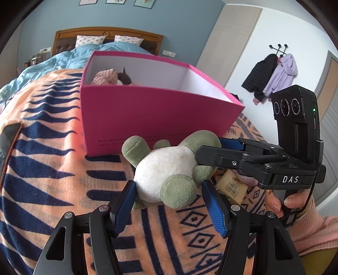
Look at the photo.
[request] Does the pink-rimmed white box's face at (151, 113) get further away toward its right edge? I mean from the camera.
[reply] yes
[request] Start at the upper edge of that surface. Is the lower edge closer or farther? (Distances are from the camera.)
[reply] farther
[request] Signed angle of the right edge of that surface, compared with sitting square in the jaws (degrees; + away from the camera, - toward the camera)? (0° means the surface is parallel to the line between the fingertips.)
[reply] 25
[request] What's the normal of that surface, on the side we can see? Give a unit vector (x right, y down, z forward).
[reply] x=0.43, y=0.71, z=-0.55
